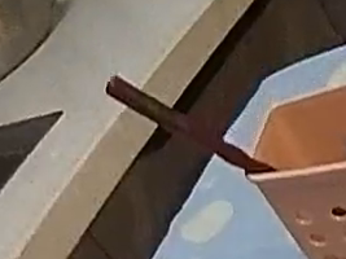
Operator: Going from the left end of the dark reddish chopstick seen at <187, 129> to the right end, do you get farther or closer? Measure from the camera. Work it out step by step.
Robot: Ends: right <269, 175>; left <107, 81>
Axis, left to right (right, down, forward): (0.84, 0.45, 0.31)
Result: Farther.
